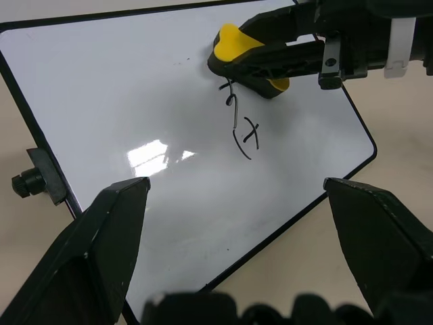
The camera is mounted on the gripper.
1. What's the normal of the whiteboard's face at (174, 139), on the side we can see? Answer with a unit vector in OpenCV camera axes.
x=0.43, y=-0.25, z=-0.87
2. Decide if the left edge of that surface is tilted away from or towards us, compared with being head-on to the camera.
Towards
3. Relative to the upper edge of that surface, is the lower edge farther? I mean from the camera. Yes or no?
No
